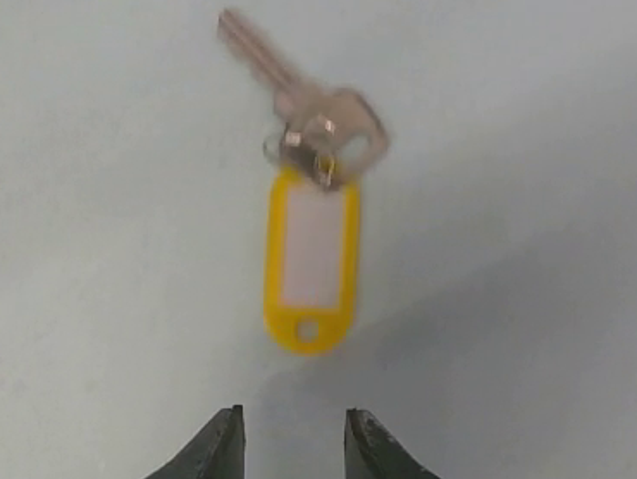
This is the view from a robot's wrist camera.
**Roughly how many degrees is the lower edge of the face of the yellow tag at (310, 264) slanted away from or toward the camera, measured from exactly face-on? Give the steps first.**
Normal (right, down, forward): (0.01, -0.15, -0.99)
Result: 7° toward

